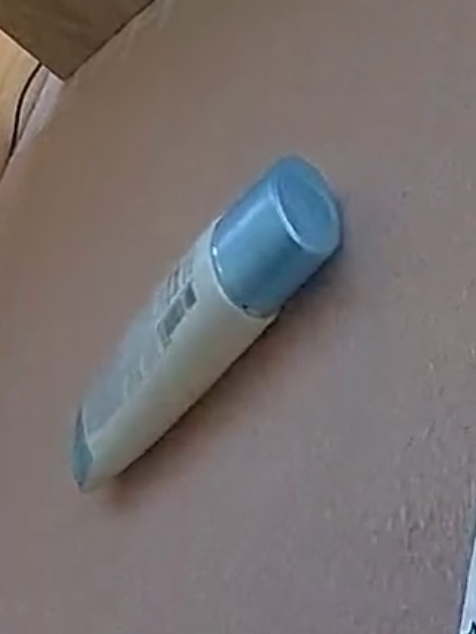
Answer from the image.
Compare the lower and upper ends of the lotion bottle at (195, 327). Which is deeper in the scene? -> The lower end.
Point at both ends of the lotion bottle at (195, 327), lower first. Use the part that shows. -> (73, 482) and (329, 180)
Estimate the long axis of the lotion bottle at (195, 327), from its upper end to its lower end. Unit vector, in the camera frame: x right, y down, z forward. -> x=-0.56, y=0.60, z=0.58
